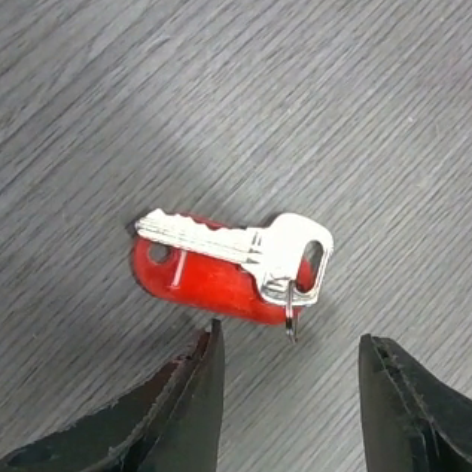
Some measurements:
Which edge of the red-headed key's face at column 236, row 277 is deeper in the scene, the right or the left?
right

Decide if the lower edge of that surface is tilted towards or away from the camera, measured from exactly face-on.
away

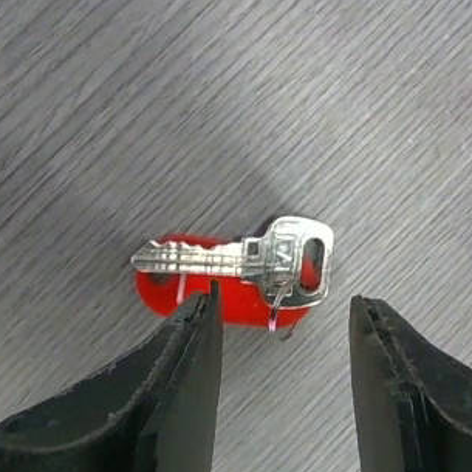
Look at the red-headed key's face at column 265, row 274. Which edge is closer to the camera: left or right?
left

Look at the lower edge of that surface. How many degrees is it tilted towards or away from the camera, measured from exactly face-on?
10° away

